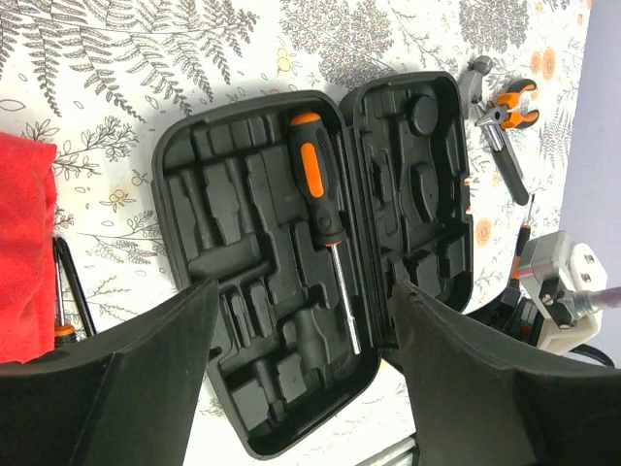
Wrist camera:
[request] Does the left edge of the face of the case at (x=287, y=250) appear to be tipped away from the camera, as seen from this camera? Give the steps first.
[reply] Normal (right, down, forward): x=0.62, y=0.13, z=-0.77
Result: no
